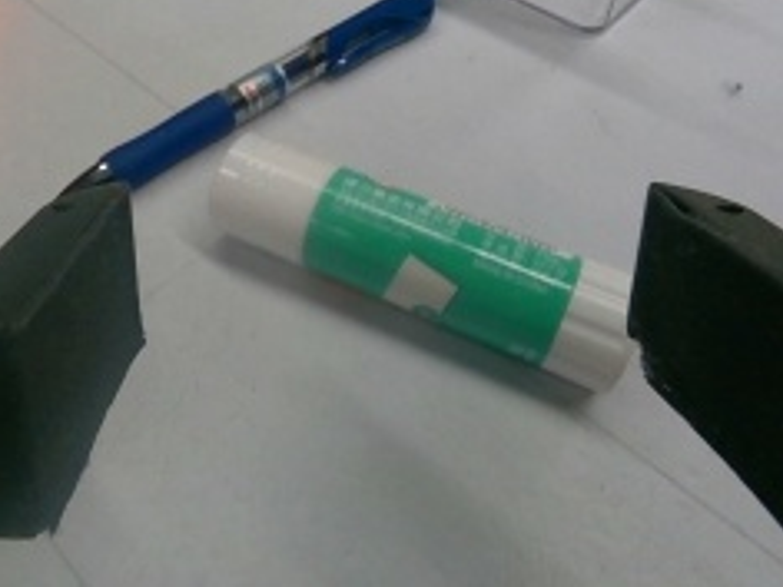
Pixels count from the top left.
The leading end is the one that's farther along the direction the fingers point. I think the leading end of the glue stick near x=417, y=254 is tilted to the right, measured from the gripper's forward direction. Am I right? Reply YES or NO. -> NO
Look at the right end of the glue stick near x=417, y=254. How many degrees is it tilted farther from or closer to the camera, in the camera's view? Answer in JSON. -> {"direction": "closer", "degrees": 8}
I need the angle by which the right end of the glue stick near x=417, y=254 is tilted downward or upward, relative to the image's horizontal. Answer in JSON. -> {"direction": "down", "degrees": 23}
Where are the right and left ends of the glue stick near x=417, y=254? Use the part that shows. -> x=634, y=347 and x=219, y=169
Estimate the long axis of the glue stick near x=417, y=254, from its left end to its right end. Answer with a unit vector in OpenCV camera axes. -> (0.91, 0.40, -0.13)
